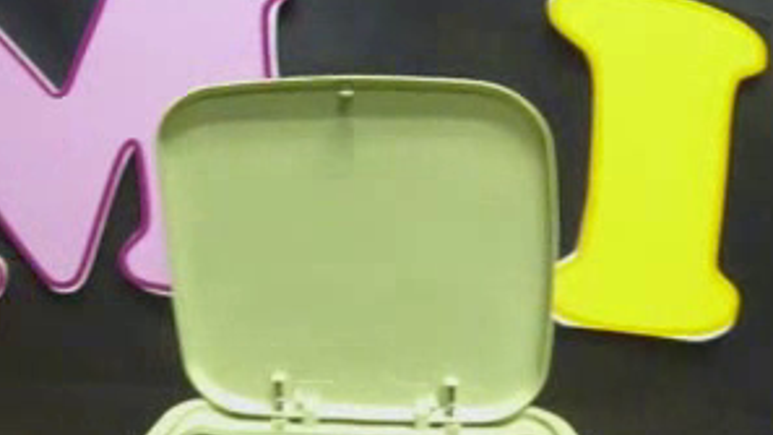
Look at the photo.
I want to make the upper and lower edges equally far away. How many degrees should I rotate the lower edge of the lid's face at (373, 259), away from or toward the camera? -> turn it toward the camera by 10 degrees
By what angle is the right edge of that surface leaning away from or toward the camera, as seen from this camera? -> toward by 2 degrees
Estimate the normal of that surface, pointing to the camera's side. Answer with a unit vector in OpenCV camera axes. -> [-0.02, 0.12, -0.99]
